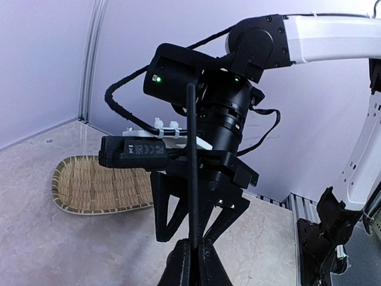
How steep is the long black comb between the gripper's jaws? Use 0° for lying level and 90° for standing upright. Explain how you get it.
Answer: Ends: upper [191, 83]; lower [194, 249]
Axis, lower to upper (right, down, forward): (-0.01, -0.97, 0.25)
Up: (0.25, -0.87, -0.43)
Result: 47°.
